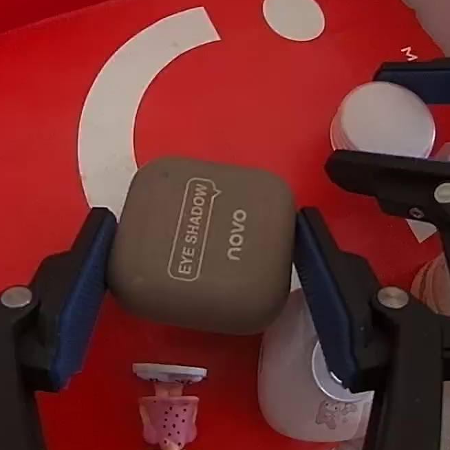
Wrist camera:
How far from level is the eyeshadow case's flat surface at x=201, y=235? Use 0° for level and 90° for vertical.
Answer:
11 deg
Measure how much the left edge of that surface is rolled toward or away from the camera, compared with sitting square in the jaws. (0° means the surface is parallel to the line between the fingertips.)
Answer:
3 deg toward the camera
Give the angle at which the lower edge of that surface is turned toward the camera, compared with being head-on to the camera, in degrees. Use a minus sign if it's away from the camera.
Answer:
23
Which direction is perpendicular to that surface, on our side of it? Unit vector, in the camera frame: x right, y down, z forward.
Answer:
x=0.10, y=-0.42, z=-0.90
